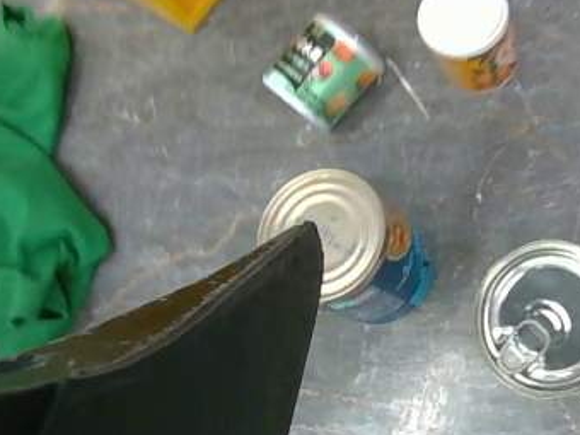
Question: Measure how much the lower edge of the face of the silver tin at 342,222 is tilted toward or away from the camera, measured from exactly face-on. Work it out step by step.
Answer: Normal (right, down, forward): [-0.46, -0.24, -0.86]
Result: Toward the camera by 14°

